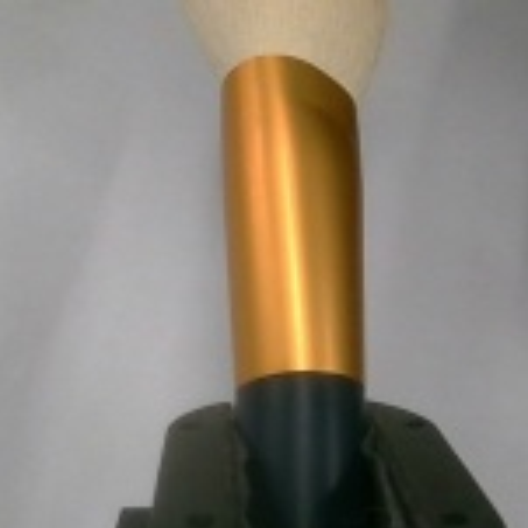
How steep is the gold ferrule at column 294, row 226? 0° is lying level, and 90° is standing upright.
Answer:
15°
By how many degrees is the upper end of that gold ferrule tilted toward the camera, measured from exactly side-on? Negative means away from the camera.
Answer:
-22
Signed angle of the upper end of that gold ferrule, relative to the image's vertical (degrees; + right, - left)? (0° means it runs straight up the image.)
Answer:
-3
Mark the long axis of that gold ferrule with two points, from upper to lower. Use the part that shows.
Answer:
column 286, row 54 and column 302, row 383
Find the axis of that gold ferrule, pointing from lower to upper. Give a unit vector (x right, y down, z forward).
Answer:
x=-0.04, y=-0.95, z=0.32
